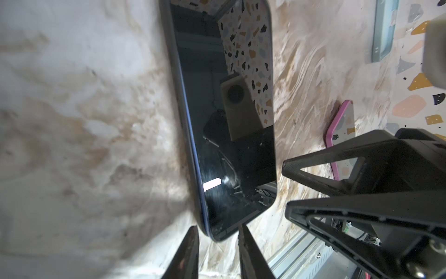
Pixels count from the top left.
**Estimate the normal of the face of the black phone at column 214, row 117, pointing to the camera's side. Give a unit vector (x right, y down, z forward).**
[0.52, 0.12, -0.84]

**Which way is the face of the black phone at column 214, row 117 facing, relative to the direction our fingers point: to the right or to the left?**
Right.

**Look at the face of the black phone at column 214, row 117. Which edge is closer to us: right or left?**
Left.

